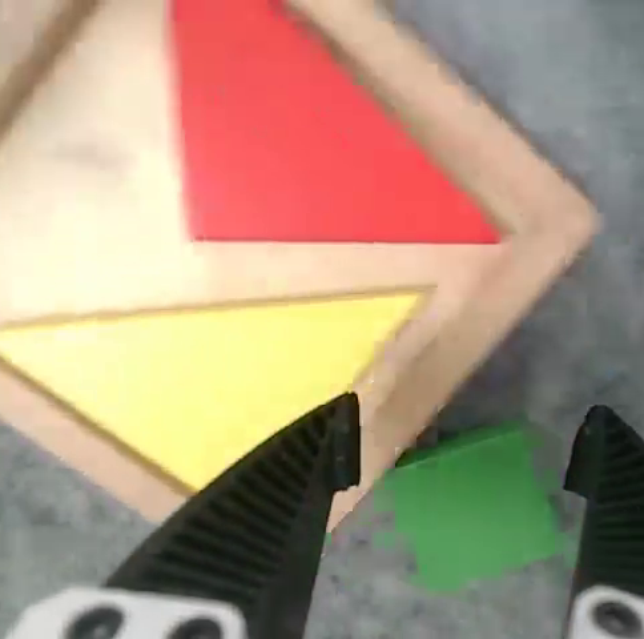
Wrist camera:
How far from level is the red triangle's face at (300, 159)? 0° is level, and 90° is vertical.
1°.
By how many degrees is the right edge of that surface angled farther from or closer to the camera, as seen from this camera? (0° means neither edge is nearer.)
Closer by 5°.
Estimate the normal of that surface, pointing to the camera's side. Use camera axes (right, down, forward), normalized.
(-0.06, 0.16, -0.99)
